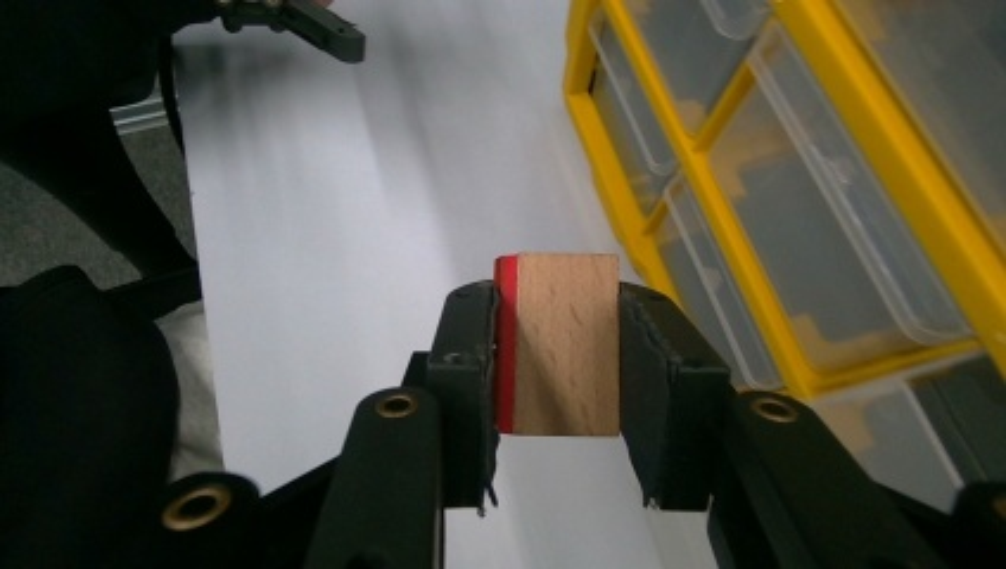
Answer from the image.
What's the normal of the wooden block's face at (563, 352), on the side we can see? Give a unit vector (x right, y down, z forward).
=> (-0.03, -0.12, -0.99)
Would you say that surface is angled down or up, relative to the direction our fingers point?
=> up
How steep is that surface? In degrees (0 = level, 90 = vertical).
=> 13°
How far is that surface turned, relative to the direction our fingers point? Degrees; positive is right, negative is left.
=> -2
